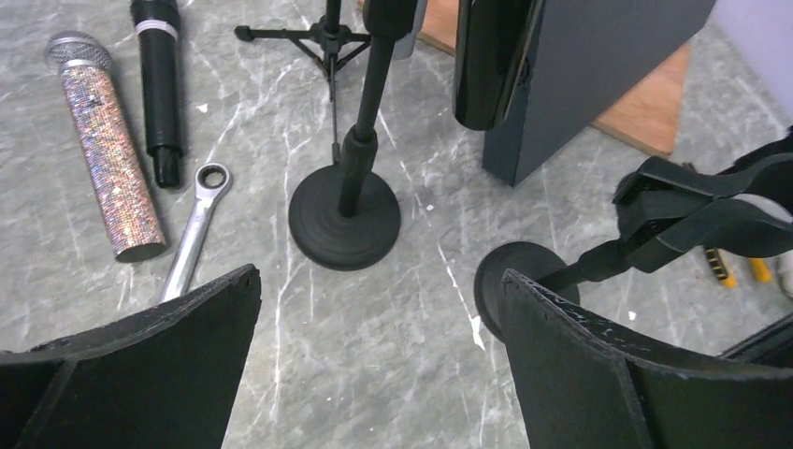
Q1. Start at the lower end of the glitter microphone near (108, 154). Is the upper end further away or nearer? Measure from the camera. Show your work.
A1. Ends: upper (68, 31); lower (142, 259)
Axis, lower to upper (right, down, forward): x=-0.43, y=-0.88, z=0.21
Result: further away

